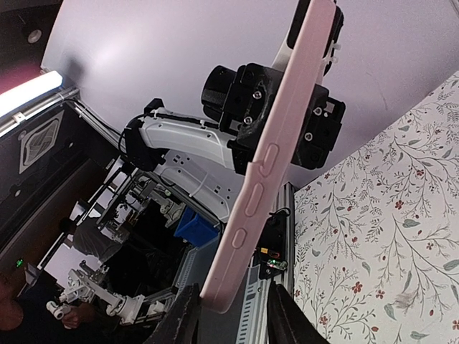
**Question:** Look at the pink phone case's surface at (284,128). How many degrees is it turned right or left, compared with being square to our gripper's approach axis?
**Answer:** right by 5 deg

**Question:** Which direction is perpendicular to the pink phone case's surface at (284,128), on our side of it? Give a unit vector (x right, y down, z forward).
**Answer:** [0.06, -0.01, -1.00]

